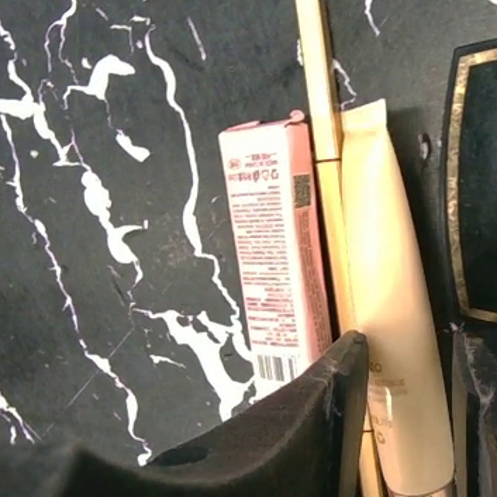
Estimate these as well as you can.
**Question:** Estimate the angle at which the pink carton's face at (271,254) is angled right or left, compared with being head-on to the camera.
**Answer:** 39 degrees left

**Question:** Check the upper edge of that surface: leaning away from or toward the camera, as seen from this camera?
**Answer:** toward the camera

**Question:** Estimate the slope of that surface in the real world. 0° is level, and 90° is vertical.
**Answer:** 12 degrees

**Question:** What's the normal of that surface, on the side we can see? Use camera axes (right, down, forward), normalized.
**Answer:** (-0.65, 0.15, -0.74)

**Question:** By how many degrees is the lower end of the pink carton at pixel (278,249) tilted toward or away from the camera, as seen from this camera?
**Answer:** 6 degrees away from the camera

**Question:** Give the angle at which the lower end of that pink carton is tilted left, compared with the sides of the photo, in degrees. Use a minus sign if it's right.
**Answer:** -7

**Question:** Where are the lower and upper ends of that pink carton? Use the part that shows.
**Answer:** (295,381) and (261,113)

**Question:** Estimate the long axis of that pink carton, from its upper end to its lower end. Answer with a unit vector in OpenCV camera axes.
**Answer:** (0.12, 0.99, 0.09)

